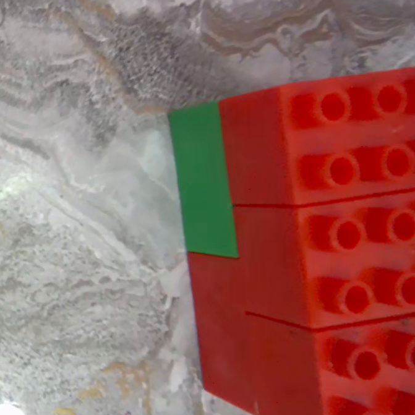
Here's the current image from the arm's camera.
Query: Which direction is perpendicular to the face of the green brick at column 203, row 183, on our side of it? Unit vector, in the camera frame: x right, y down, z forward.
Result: [-0.71, 0.14, -0.69]
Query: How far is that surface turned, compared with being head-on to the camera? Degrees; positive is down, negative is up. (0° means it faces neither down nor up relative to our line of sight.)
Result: 10
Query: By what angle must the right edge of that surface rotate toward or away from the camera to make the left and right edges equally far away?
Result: Turn it 46° away from the camera.
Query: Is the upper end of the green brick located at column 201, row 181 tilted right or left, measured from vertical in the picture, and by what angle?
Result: 6° left.
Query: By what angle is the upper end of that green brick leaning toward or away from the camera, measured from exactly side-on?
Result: 5° toward.
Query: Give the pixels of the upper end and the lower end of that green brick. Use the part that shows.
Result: column 194, row 105 and column 209, row 257
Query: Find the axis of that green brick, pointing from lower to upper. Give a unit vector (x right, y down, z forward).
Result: [-0.07, -0.99, -0.13]
